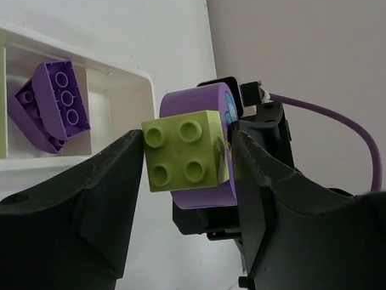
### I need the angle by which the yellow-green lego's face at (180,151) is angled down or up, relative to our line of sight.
Down by 7 degrees

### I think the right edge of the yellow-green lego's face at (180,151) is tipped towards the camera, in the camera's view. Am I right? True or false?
True

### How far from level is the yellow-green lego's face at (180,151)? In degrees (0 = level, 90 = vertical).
83 degrees

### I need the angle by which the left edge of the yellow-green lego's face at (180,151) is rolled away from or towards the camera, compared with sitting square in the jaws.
Away by 14 degrees

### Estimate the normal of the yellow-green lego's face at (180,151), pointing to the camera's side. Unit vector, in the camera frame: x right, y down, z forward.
(-0.28, 0.10, -0.96)

